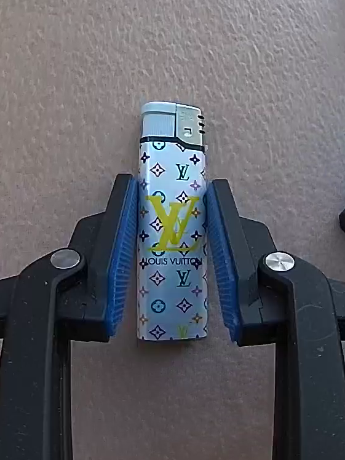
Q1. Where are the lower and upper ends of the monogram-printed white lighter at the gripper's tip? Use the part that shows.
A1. (171, 341) and (175, 102)

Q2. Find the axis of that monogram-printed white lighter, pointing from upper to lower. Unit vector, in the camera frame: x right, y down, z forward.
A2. (-0.02, 1.00, -0.08)

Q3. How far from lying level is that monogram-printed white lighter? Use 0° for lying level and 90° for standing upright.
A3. 0 degrees

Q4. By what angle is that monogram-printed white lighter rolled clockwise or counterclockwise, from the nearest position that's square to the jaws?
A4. CW by 1 degree

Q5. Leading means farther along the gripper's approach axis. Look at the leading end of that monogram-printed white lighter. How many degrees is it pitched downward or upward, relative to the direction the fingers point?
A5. up by 49 degrees

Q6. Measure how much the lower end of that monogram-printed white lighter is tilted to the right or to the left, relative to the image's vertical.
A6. left by 1 degree

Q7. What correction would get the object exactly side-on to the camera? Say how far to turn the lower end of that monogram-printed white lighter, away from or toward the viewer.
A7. turn it away from the viewer by 6 degrees

